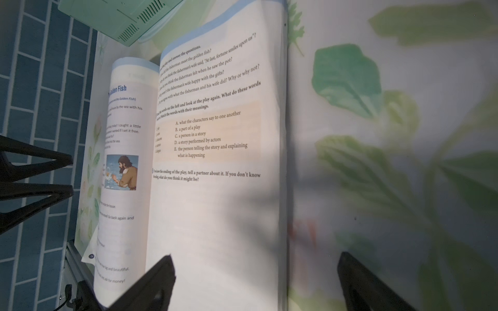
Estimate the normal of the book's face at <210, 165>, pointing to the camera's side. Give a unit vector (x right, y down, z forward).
(-0.48, -0.10, -0.87)
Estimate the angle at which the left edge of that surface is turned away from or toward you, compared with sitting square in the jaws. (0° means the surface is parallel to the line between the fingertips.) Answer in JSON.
{"direction": "away", "degrees": 28}
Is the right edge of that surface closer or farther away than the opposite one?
Closer
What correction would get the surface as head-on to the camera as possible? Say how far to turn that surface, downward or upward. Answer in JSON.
{"turn": "down", "degrees": 4}
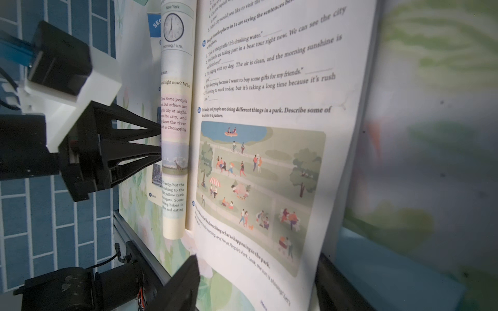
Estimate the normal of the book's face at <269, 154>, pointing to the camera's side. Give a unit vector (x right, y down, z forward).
(-0.67, 0.03, -0.75)
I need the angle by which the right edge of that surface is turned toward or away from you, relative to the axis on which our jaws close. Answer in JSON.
{"direction": "toward", "degrees": 41}
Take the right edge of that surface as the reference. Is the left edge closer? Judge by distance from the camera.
No
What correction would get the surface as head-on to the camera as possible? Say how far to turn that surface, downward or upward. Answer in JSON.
{"turn": "up", "degrees": 2}
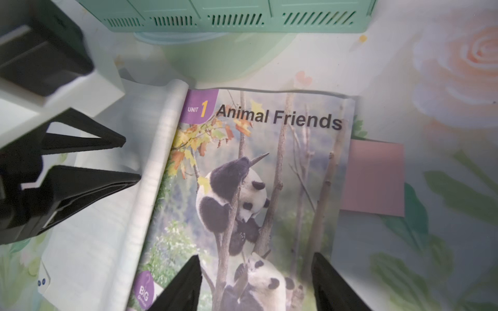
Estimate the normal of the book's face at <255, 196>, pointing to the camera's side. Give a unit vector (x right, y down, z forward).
(-0.22, -0.21, -0.95)
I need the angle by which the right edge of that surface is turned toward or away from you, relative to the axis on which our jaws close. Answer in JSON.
{"direction": "toward", "degrees": 12}
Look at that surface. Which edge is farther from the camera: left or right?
The left edge
